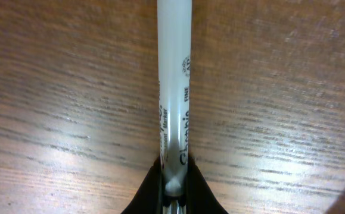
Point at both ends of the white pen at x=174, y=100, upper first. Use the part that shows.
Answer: x=174, y=0 and x=174, y=198
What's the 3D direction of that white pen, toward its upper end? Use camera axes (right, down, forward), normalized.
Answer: (0.00, -0.95, -0.32)
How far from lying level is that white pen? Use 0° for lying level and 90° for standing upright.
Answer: 6°.
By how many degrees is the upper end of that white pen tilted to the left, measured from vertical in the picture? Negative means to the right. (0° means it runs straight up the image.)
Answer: 0
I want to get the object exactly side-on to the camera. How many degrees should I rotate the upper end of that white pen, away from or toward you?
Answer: Turn it 22° away from me.
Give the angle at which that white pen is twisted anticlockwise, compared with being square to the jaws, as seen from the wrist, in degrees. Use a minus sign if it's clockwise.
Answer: 0
